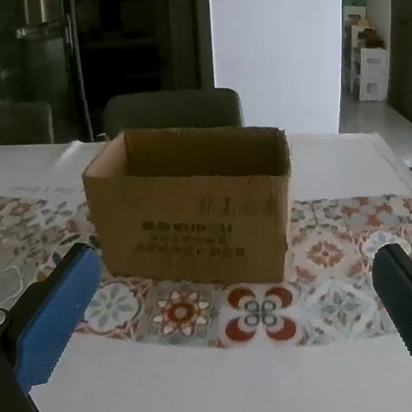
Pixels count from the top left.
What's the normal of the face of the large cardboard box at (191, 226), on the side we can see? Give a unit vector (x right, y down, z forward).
(-0.15, 0.57, -0.81)
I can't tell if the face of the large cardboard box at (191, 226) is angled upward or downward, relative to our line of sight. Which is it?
Downward.
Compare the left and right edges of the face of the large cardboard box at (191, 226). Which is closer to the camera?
The right edge.
